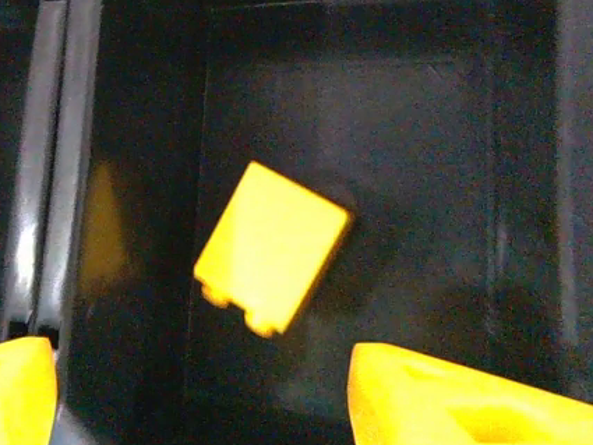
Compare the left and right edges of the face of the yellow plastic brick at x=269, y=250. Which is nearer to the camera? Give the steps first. Normal (right, down, forward): [-0.15, -0.05, -0.99]
Result: The right edge.
